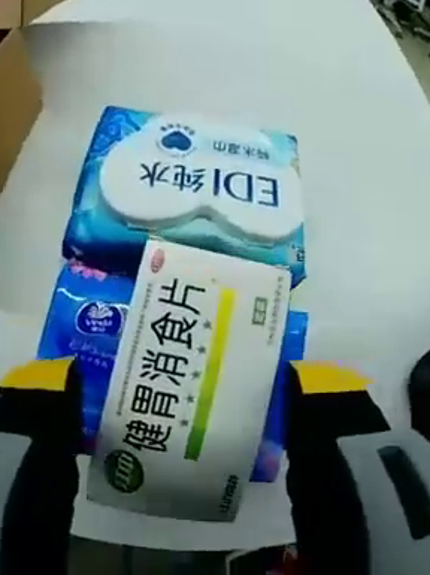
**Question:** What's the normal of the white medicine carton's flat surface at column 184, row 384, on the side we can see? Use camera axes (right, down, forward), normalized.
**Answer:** x=0.17, y=-0.18, z=-0.97

